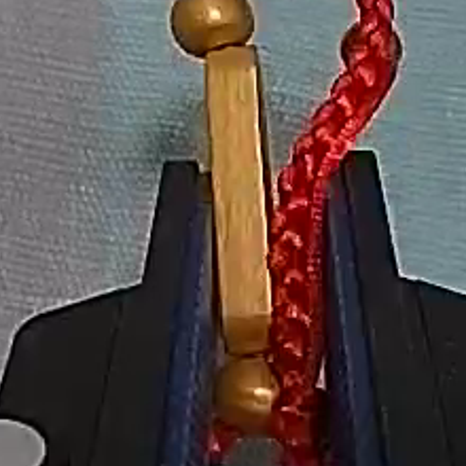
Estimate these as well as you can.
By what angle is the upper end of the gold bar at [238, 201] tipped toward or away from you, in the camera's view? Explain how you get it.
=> Ends: upper [230, 46]; lower [248, 355]
Axis, lower to upper (right, down, forward): x=-0.05, y=-0.88, z=0.48
Result: 30° away from me
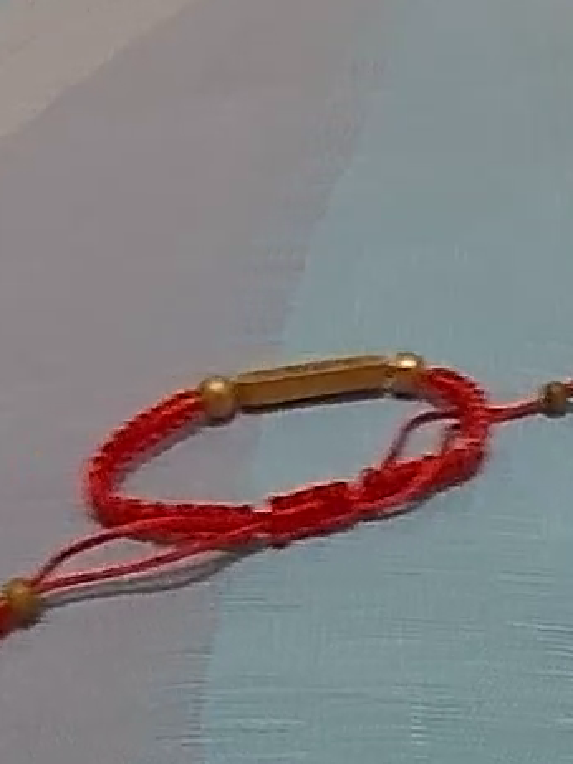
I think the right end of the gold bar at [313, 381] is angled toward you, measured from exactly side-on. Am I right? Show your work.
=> Ends: right [393, 370]; left [234, 393]
Axis, left to right (right, down, forward): x=0.98, y=-0.15, z=0.15
Result: no
